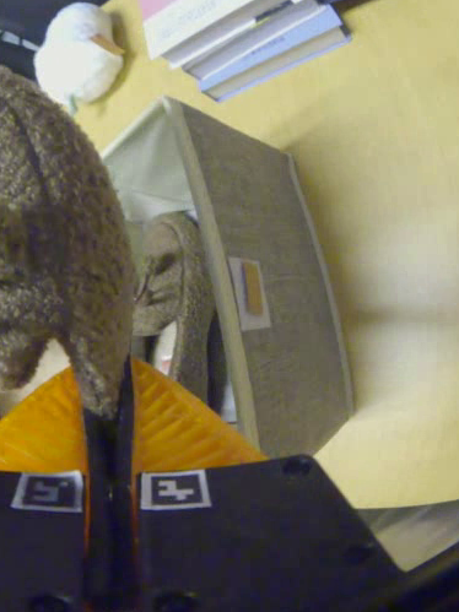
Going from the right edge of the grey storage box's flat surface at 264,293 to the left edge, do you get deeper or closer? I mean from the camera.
Closer.
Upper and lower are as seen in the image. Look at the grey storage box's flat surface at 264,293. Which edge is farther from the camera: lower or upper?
Upper.
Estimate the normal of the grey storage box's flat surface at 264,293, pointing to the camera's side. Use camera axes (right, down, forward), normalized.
[0.83, -0.20, -0.53]
